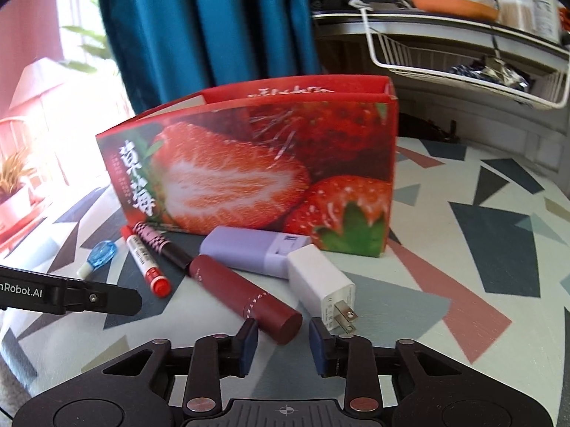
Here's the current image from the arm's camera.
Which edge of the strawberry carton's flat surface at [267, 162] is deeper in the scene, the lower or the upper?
Lower.

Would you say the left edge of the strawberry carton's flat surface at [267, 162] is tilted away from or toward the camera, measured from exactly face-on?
Away.

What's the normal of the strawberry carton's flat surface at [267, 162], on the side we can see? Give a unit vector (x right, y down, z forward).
(-0.33, 0.52, -0.79)

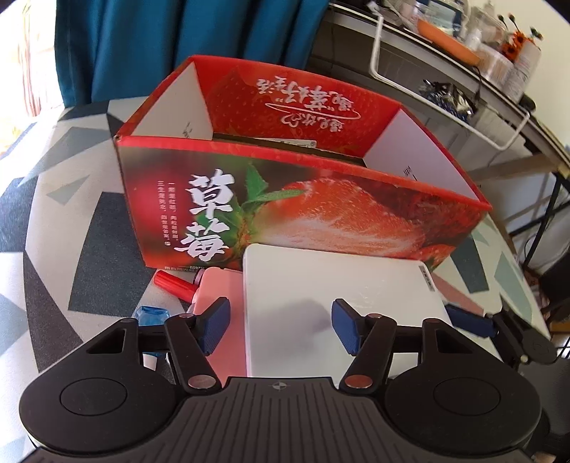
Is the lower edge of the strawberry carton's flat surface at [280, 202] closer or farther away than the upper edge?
Farther away.

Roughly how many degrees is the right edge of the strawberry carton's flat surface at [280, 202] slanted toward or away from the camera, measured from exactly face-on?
Away by 6 degrees.

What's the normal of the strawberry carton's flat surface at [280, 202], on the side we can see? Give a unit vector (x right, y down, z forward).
(0.09, 0.74, -0.67)

